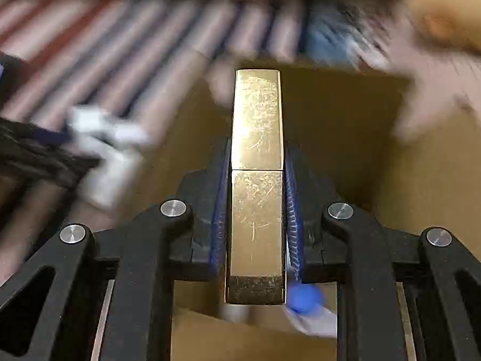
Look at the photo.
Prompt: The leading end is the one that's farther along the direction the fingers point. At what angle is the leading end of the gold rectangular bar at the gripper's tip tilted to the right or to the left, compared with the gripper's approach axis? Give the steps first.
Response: Ends: upper (259, 69); lower (256, 304)
Axis, lower to upper (right, down, forward): [0.04, -0.93, 0.36]
Fingers: [0.03, -0.58, 0.82]
Result: 1° to the right.

